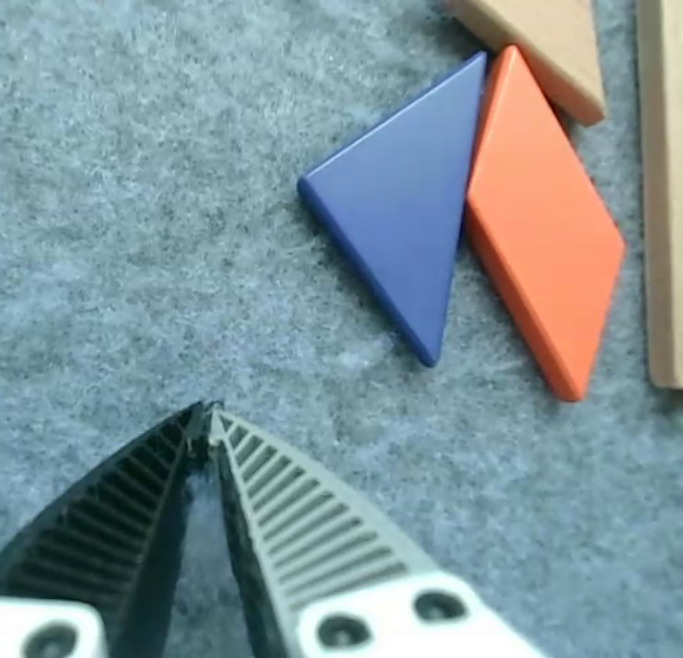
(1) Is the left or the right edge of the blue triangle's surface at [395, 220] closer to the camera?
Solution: The left edge
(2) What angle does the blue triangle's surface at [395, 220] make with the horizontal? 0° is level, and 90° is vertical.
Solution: 3 degrees
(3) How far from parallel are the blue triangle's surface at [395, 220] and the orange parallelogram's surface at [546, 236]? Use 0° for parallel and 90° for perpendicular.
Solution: 2 degrees
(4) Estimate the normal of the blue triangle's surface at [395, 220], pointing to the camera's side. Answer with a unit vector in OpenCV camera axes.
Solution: [0.23, 0.02, -0.97]
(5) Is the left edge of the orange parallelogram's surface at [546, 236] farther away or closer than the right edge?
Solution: Closer
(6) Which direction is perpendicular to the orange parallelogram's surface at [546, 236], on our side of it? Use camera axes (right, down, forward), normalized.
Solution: [0.23, -0.03, -0.97]
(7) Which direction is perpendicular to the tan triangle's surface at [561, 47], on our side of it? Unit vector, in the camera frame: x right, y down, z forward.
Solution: [0.25, -0.02, -0.97]
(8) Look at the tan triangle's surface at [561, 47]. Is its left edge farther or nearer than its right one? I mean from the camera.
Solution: Nearer
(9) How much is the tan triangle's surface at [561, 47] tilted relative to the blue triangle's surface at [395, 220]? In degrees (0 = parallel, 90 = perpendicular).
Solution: 2 degrees
